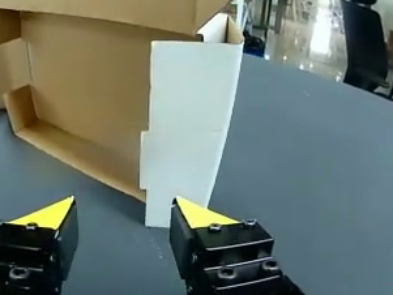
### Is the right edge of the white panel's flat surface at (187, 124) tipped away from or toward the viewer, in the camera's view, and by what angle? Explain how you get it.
Normal (right, down, forward): [0.02, 0.62, -0.79]
Result: 0°

